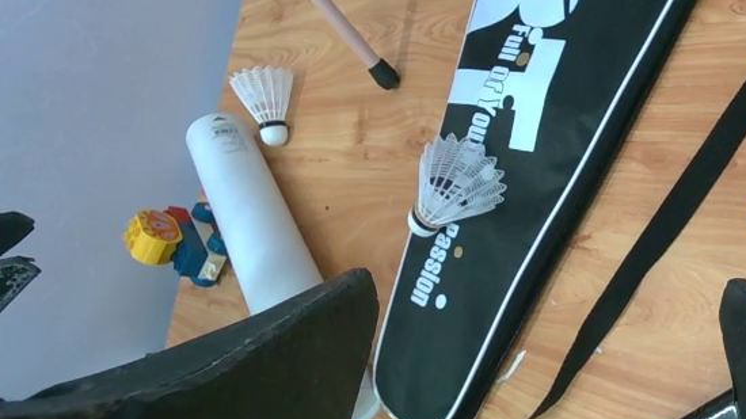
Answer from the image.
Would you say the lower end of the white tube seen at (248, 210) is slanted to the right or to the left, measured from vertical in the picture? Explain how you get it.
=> Ends: lower (287, 300); upper (207, 115)
Result: To the right
